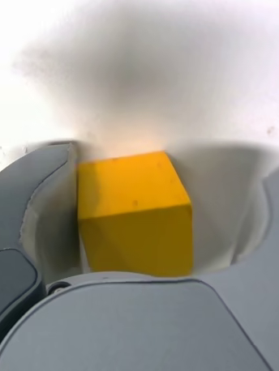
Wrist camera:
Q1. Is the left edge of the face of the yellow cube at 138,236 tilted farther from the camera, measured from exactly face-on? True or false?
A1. false

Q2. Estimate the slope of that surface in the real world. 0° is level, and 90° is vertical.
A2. 10 degrees

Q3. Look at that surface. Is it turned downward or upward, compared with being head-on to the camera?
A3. down

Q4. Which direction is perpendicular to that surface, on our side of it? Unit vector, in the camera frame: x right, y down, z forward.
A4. x=0.17, y=0.39, z=-0.90

